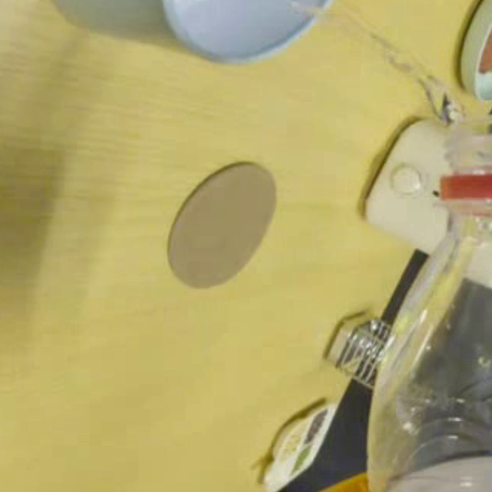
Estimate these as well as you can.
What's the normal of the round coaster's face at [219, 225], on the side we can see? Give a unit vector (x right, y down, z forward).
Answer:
[0.66, 0.50, -0.57]
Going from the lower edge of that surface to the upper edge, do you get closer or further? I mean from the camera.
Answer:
Closer
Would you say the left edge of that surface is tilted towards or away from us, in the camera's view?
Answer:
Towards
